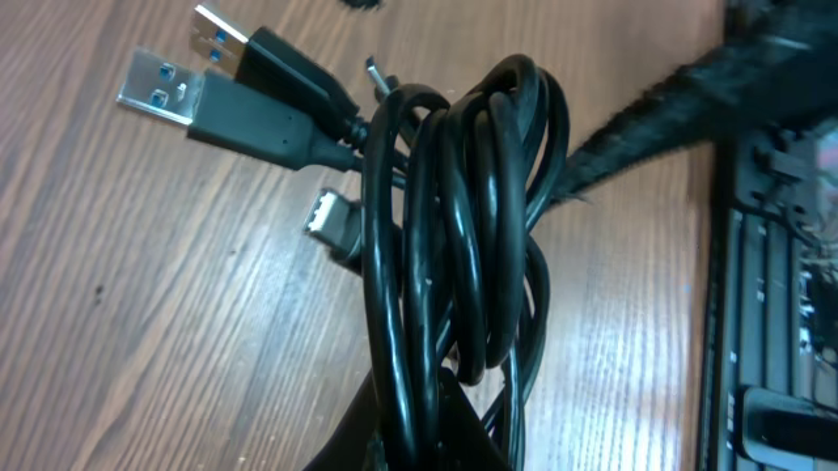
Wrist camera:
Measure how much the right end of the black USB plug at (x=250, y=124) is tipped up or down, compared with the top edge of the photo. 20 degrees down
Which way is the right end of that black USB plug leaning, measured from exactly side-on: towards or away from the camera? away
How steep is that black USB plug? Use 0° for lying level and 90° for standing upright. 33 degrees
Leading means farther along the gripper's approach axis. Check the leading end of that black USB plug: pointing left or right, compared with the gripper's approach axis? right
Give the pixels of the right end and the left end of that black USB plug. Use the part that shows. (x=353, y=162) and (x=123, y=77)
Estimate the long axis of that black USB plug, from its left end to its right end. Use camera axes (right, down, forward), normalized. [0.75, 0.21, 0.63]
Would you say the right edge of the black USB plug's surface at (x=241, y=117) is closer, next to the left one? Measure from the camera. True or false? false
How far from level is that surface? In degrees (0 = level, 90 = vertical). 33 degrees
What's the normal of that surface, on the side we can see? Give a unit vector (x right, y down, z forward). [0.63, -0.02, -0.78]
